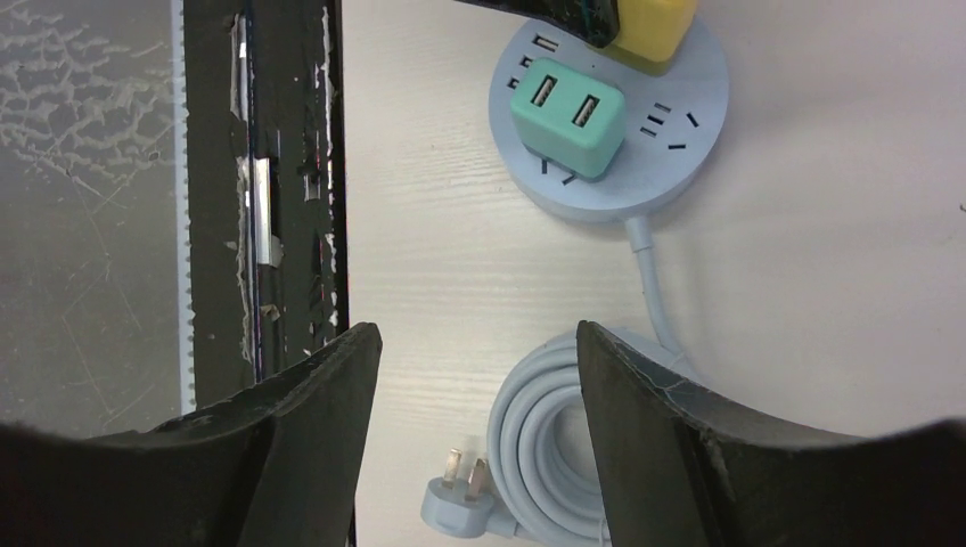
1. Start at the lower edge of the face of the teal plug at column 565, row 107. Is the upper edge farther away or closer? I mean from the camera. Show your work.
Normal (right, down, forward): (-0.28, -0.10, -0.95)
Result: farther away
